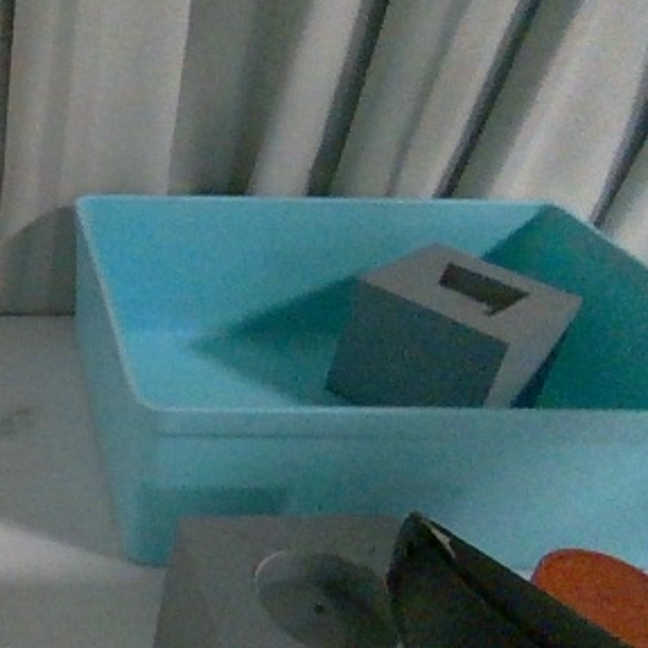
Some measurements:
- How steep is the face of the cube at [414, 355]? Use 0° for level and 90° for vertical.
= 88 degrees
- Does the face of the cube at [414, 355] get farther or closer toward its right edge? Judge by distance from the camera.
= closer
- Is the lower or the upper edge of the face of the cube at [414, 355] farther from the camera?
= lower
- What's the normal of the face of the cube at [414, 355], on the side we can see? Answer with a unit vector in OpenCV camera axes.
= x=-0.59, y=0.25, z=-0.77
